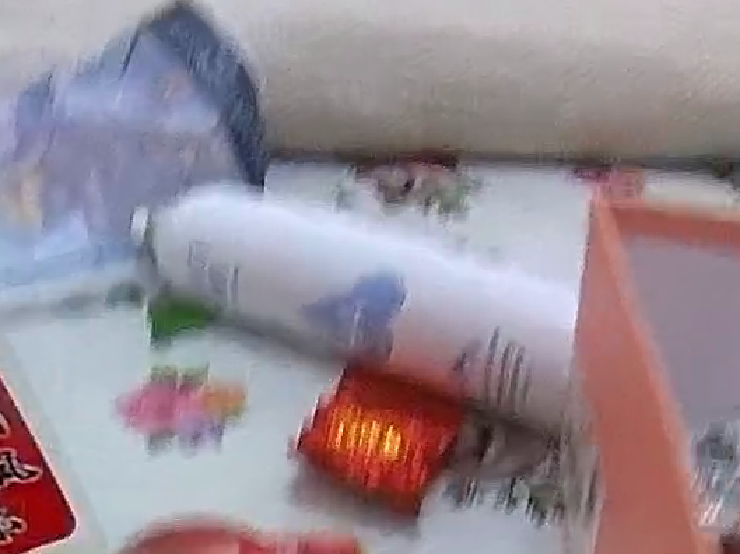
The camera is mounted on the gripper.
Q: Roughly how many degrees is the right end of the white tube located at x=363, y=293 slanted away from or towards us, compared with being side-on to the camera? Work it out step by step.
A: Ends: right x=578, y=376; left x=142, y=225
Axis, left to right (right, down, forward): [0.87, 0.27, -0.42]
Result: Towards us by 26°.
